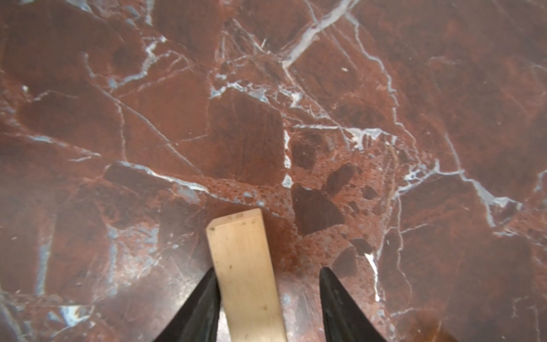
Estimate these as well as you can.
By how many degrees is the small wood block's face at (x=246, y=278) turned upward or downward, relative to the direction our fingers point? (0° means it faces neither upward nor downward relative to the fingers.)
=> 23° up.
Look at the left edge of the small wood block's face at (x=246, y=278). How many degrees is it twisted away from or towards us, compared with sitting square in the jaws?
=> 3° towards.
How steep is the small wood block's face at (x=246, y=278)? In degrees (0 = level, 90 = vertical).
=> 2°.
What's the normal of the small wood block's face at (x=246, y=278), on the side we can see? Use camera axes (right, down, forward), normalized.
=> x=0.06, y=0.06, z=-1.00
